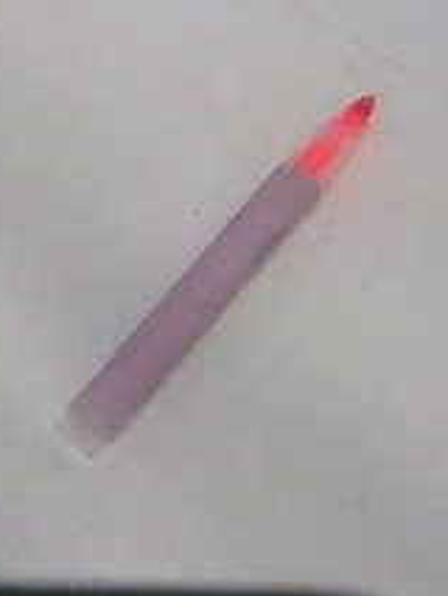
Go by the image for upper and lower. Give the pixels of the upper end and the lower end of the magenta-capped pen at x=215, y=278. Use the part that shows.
x=373, y=97 and x=70, y=443
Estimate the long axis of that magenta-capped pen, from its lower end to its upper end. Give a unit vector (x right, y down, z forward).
(0.60, -0.76, 0.25)
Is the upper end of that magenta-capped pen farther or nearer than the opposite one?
Farther
